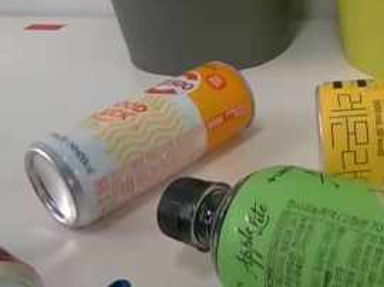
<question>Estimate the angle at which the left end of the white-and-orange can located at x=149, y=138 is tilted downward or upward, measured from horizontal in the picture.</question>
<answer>Downward by 31 degrees</answer>
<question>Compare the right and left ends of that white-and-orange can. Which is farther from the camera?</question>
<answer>The right end</answer>
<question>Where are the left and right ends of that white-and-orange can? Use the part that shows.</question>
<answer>x=43, y=203 and x=245, y=80</answer>
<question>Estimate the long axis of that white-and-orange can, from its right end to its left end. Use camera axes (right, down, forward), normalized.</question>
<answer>(-0.70, 0.48, -0.53)</answer>
